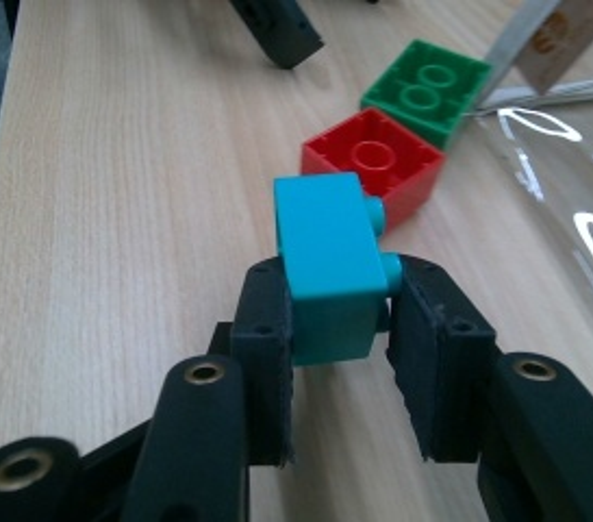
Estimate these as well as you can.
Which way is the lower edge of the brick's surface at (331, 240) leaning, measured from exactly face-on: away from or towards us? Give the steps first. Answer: Normal (right, down, forward): [-0.03, -0.47, -0.88]
Result: towards us
